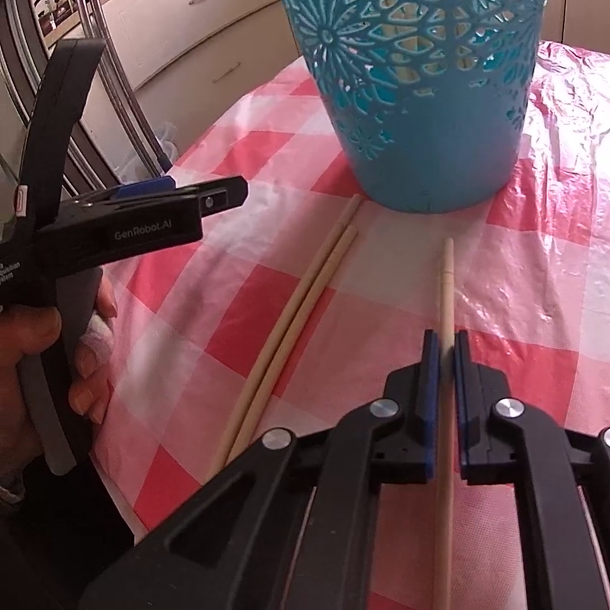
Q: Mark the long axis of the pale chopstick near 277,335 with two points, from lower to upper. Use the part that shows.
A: 212,480 and 359,195
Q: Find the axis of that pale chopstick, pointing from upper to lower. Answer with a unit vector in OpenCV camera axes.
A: [-0.48, 0.84, -0.27]
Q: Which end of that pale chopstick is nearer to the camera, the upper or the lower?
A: The lower end
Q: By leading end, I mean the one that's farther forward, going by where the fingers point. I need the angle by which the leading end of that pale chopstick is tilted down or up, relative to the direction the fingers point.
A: Up by 40°
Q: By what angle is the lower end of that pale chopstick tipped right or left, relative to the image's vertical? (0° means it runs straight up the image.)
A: Left by 27°
